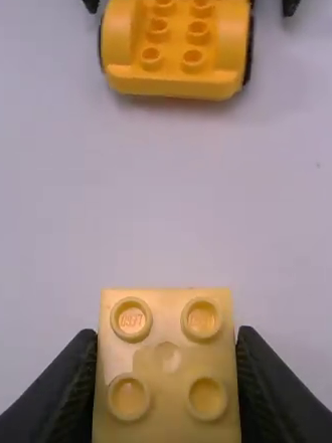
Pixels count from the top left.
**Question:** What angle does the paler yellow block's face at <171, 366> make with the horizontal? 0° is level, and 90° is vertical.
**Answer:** 5°

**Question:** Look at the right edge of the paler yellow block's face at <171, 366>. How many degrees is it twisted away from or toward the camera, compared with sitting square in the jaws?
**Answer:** Away by 2°

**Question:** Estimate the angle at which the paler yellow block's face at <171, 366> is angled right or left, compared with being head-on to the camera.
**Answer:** Right by 2°

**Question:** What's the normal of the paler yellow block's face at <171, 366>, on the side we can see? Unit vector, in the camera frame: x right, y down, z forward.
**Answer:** [0.02, -0.41, -0.91]

